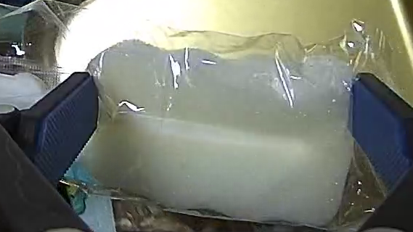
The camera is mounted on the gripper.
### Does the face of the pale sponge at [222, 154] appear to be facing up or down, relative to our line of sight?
Down

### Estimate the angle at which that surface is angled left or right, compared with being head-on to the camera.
Left by 3°

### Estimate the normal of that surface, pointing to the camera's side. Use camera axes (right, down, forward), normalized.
x=-0.08, y=0.10, z=-0.99

